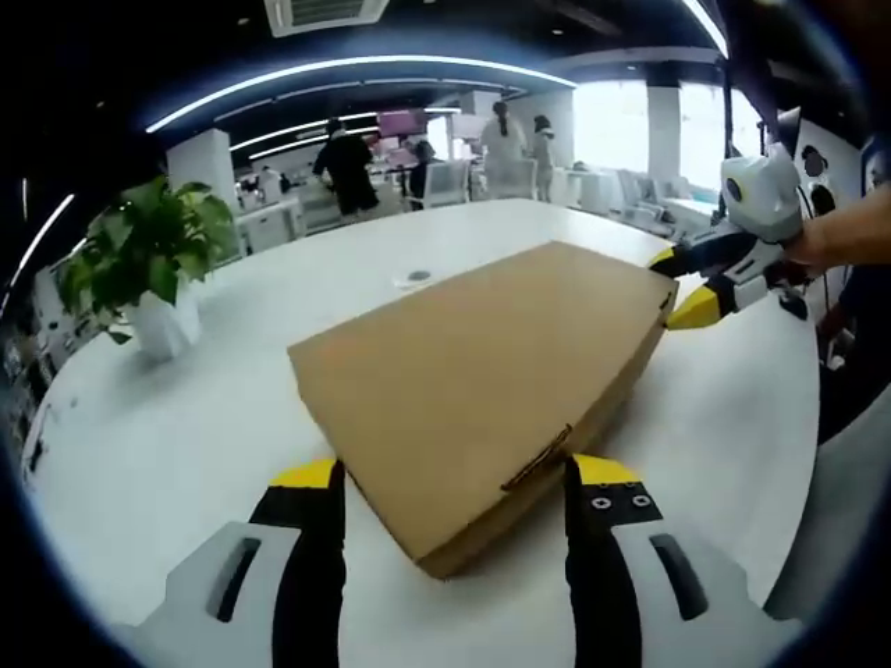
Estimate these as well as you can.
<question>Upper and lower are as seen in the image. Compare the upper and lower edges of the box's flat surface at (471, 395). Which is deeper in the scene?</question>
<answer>upper</answer>
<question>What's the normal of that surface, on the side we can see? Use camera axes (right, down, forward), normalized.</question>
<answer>(-0.07, -0.80, -0.60)</answer>
